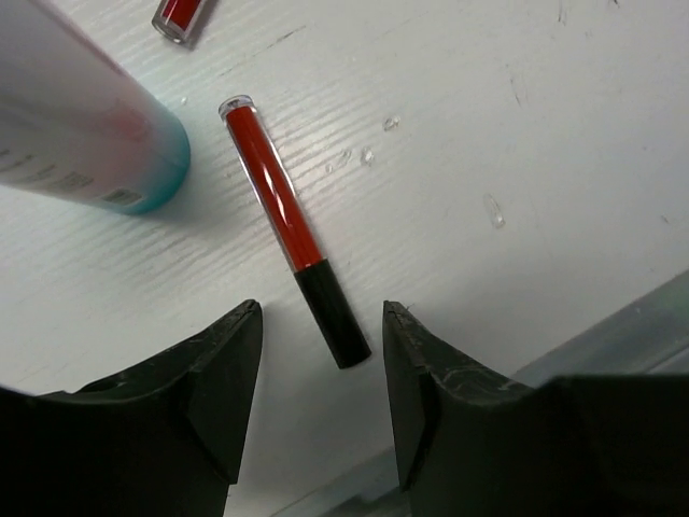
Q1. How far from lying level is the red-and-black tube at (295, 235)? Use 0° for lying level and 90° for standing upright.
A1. 0°

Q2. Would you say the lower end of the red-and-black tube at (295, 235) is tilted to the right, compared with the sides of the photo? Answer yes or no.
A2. yes

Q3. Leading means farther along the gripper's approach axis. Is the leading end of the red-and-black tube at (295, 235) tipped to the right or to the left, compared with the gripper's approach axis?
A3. left

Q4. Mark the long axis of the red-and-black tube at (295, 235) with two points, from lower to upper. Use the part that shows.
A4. (355, 365) and (231, 98)

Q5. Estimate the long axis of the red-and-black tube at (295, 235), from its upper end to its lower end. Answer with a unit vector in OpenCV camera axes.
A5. [0.42, 0.91, -0.01]

